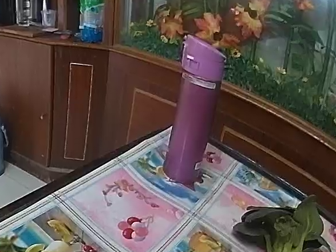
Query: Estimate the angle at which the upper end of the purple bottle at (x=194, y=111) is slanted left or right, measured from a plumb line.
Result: 5 degrees left
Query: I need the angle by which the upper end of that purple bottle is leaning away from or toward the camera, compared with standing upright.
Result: 0 degrees
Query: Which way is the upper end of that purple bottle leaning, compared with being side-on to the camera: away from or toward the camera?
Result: Toward the camera
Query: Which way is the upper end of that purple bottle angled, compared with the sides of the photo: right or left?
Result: Right
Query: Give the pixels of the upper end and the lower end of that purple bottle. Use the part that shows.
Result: (x=206, y=40) and (x=177, y=182)
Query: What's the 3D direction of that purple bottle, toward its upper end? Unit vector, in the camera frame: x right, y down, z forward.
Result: x=0.22, y=-0.90, z=-0.38
